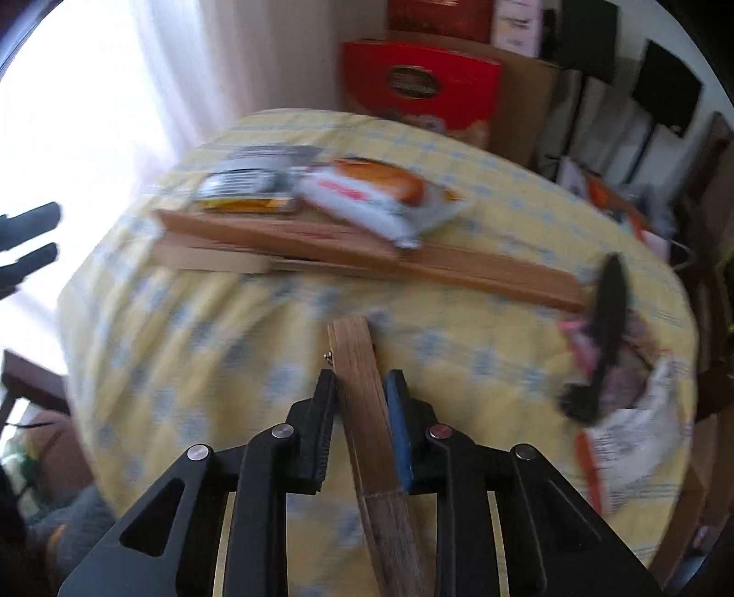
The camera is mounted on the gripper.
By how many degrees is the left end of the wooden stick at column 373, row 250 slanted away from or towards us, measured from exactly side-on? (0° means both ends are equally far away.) Away by 6°.
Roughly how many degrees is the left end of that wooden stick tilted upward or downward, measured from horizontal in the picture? Up by 10°.
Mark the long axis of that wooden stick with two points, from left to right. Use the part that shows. column 156, row 223 and column 585, row 301
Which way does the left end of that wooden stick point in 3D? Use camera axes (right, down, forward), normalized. (-0.98, -0.19, 0.05)
